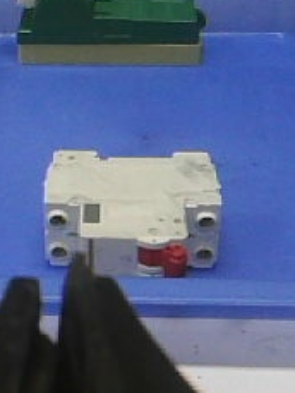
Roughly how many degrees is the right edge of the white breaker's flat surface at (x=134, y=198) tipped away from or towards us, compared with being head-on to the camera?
Away by 3°
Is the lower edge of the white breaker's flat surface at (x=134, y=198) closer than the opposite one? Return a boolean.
True
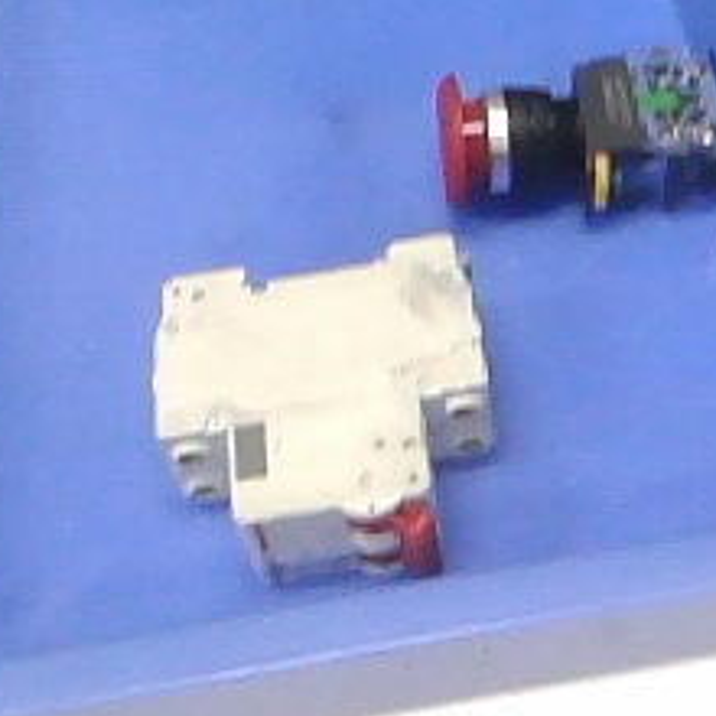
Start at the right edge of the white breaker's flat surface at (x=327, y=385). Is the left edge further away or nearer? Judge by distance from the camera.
Further away
